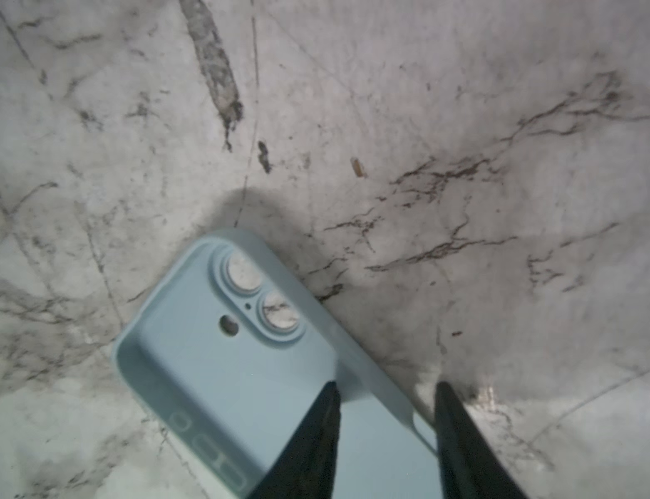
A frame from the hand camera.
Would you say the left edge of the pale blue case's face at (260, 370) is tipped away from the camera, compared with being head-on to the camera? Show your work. Normal (right, down, forward): x=-0.31, y=0.23, z=-0.92
Result: Yep.
